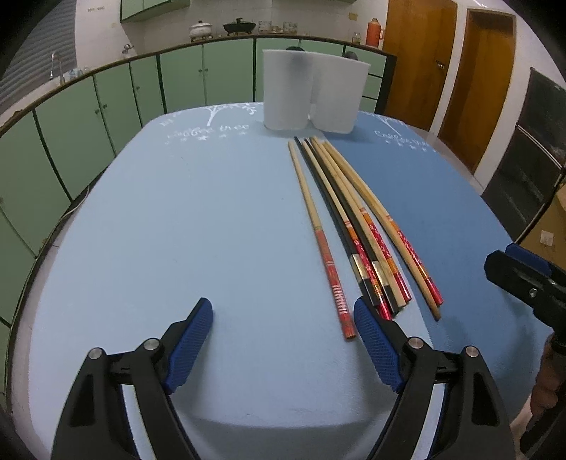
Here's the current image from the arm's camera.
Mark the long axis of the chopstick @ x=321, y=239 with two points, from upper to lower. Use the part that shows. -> x=287, y=141 and x=349, y=338
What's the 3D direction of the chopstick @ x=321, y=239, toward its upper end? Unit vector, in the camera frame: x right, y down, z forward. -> [-0.13, -0.74, 0.66]
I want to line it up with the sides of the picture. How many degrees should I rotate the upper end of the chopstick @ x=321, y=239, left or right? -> turn it 17 degrees right
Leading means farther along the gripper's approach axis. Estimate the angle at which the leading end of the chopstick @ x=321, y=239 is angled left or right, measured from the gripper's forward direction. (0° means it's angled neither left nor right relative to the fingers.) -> 9 degrees left
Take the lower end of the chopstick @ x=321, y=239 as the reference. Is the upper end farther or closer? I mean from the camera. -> farther
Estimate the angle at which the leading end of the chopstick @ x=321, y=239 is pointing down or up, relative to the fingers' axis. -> 36 degrees up
